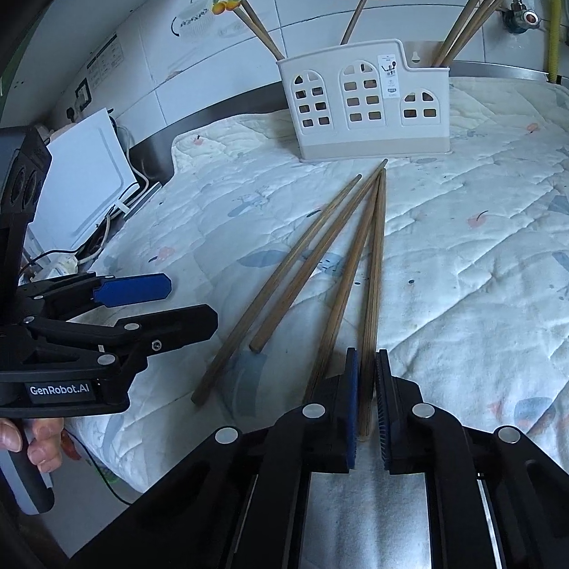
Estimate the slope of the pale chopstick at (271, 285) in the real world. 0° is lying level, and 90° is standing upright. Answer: 0°.
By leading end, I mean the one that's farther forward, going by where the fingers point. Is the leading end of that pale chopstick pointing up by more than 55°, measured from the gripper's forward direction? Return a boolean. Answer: False
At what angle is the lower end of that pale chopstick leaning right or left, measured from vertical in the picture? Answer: 36° left.
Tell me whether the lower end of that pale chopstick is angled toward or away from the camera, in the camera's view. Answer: Toward the camera.
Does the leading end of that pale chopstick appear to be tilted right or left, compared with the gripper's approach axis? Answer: Right.
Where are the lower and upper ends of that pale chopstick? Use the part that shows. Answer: (195, 403) and (359, 174)
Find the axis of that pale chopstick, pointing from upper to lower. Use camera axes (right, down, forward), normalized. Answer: x=-0.51, y=0.72, z=-0.48
